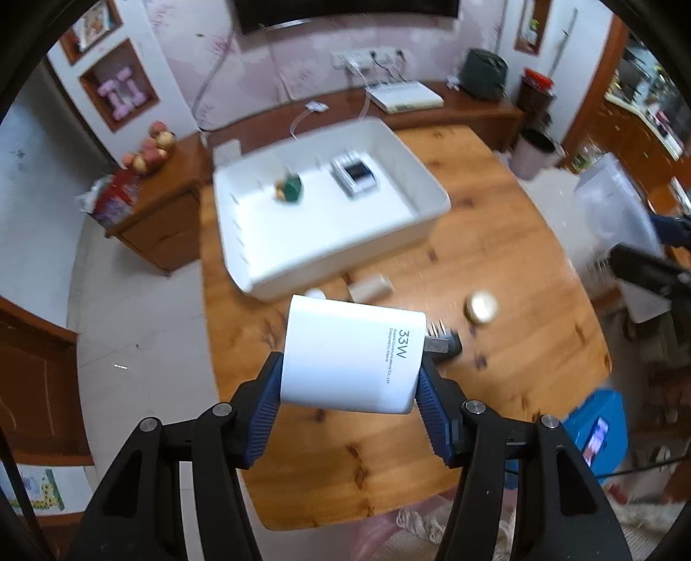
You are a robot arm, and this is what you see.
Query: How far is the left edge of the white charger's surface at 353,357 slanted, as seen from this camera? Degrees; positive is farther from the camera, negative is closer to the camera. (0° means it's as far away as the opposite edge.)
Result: -6
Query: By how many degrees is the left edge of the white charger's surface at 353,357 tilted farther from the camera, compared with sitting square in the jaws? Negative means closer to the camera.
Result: -3
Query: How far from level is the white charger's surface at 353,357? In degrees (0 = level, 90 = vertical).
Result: 16 deg.
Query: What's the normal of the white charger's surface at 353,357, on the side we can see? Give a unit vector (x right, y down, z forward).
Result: (0.07, -0.16, -0.98)
